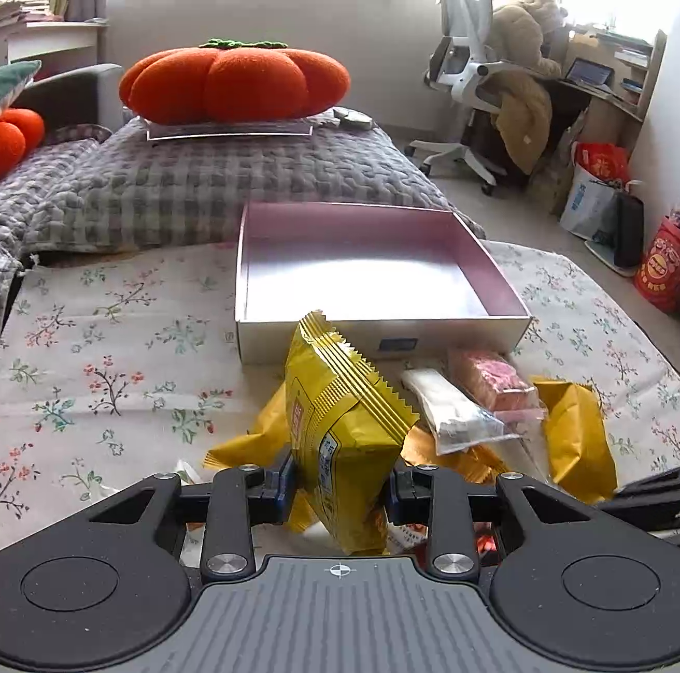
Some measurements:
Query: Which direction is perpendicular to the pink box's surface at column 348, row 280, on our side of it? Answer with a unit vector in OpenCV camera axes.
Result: [0.13, -0.69, -0.72]
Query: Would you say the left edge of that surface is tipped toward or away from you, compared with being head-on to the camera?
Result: toward
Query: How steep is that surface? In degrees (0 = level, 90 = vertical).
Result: 3°
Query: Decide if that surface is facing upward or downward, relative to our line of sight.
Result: up
